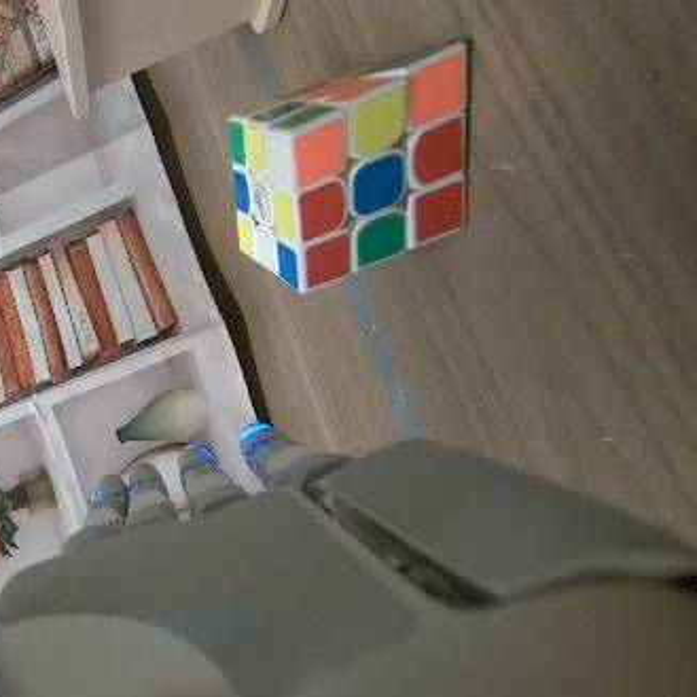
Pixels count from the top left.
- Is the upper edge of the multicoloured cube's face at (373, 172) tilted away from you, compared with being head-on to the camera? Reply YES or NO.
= NO
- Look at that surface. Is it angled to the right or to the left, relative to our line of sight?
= right
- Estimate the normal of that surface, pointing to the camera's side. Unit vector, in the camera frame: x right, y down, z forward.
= x=0.52, y=0.40, z=-0.76
